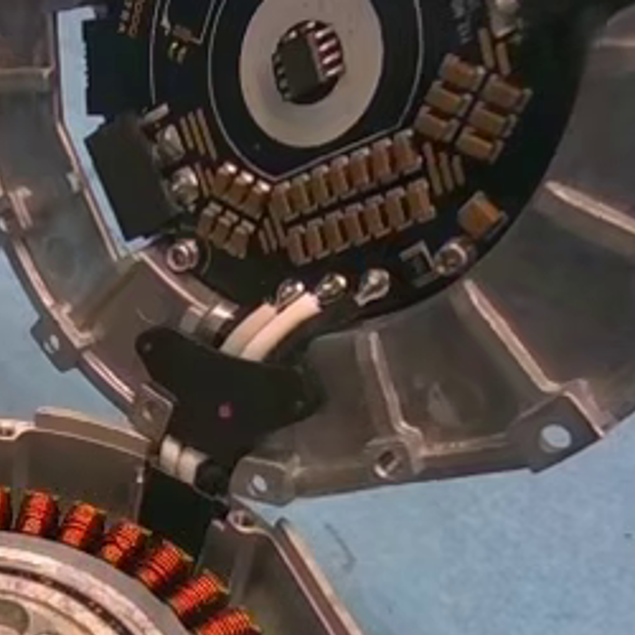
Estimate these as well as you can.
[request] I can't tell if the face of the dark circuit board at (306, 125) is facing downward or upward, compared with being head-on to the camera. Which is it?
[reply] Down
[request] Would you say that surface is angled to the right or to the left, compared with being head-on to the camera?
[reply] Left
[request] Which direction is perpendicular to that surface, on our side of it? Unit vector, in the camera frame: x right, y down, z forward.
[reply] [-0.44, 0.30, -0.84]
